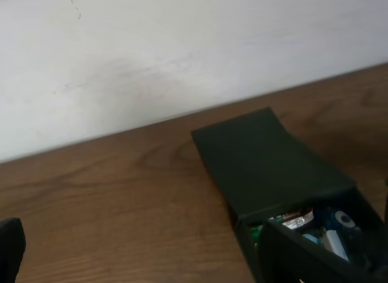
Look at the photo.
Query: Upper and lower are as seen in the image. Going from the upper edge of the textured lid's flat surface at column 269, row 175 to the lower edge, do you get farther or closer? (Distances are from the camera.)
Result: Closer
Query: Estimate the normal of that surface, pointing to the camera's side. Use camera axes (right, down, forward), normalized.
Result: x=-0.09, y=-0.78, z=-0.62
